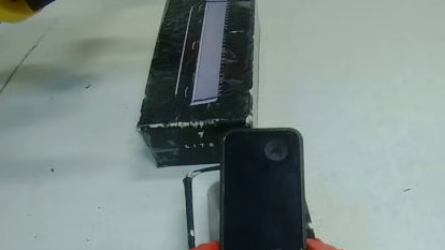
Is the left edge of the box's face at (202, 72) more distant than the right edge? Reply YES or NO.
YES
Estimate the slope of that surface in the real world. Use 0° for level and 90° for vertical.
1 deg
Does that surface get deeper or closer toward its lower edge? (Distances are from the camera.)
closer
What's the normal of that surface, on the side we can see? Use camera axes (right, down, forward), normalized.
(-0.17, -0.73, -0.66)
